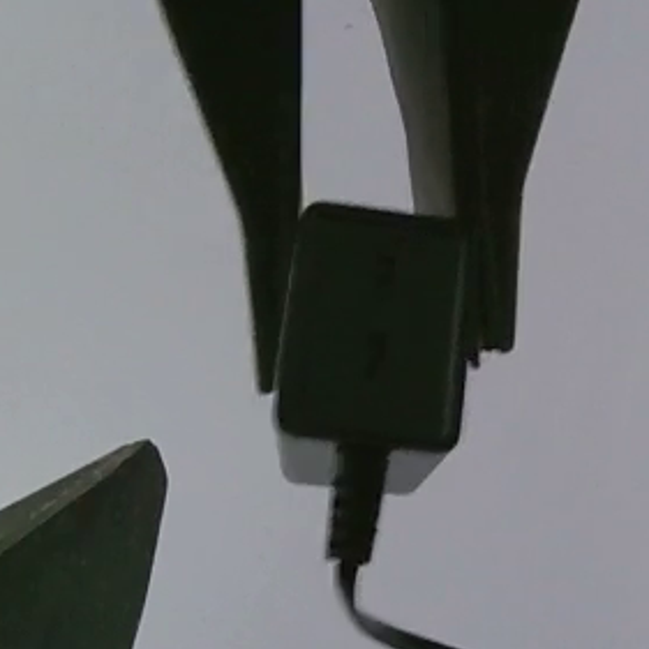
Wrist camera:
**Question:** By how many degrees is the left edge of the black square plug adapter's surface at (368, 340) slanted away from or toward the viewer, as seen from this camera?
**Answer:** away by 2 deg

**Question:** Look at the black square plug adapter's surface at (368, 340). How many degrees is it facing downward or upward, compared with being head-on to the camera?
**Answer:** up by 11 deg

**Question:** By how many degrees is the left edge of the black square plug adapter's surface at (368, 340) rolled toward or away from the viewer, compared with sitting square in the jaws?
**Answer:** toward by 5 deg

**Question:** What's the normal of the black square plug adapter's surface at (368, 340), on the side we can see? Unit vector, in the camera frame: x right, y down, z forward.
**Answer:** (-0.08, -0.21, -0.97)

